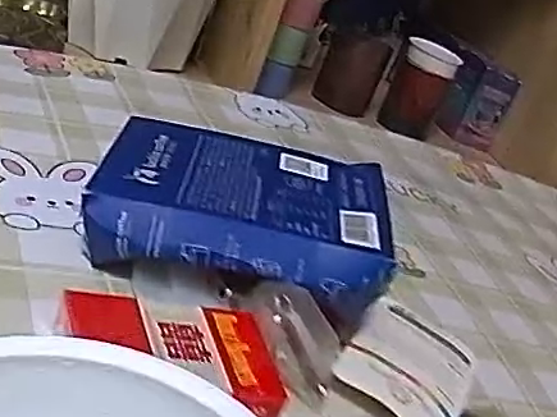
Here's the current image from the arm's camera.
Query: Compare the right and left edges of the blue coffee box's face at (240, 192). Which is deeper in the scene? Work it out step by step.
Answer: Normal (right, down, forward): (0.22, -0.88, -0.42)
Result: The right edge
